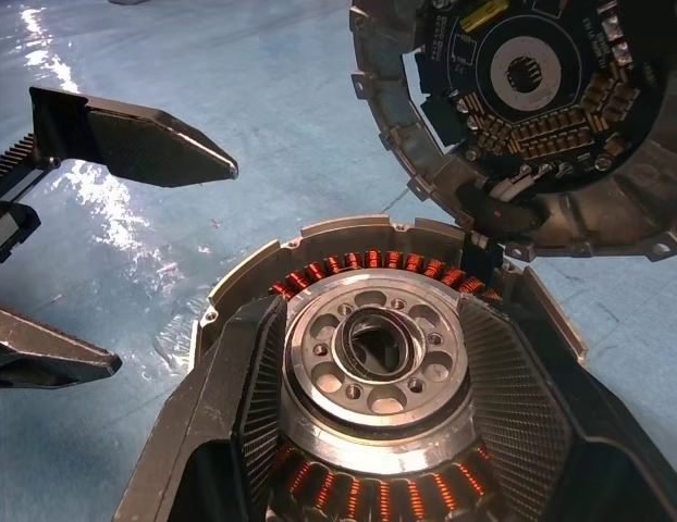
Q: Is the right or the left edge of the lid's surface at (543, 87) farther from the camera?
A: the left edge
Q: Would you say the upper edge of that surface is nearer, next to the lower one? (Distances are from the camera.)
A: yes
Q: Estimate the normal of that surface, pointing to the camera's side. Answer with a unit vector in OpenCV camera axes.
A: x=-0.72, y=0.54, z=-0.44
